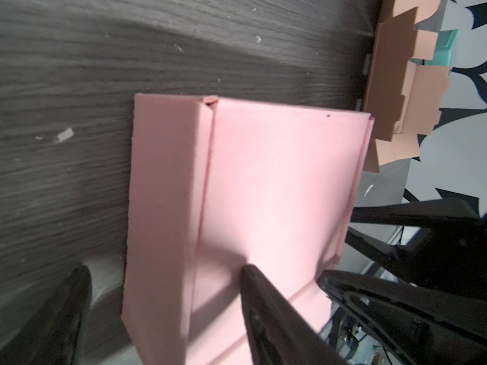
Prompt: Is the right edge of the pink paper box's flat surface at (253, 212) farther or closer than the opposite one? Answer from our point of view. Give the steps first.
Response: Normal (right, down, forward): (0.78, 0.30, -0.54)
Result: farther

